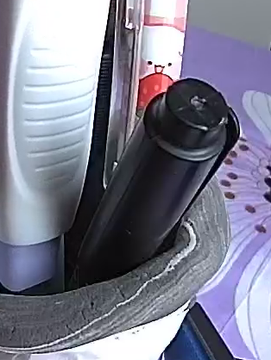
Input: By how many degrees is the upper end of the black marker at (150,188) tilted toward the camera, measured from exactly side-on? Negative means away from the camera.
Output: 45
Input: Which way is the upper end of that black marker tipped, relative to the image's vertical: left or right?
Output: right
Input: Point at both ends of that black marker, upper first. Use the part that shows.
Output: (211,85) and (86,289)
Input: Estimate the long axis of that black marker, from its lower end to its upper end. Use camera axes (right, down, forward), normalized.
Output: (0.37, -0.64, -0.68)
